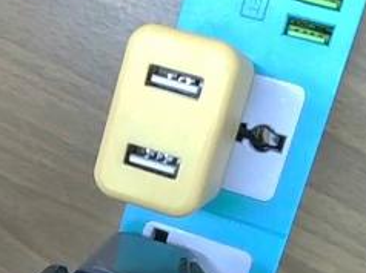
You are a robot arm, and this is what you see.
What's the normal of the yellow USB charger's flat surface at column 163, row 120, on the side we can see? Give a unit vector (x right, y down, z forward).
[-0.18, 0.03, -0.98]
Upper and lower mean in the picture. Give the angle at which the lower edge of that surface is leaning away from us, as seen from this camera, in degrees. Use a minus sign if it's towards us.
0
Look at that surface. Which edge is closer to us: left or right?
right
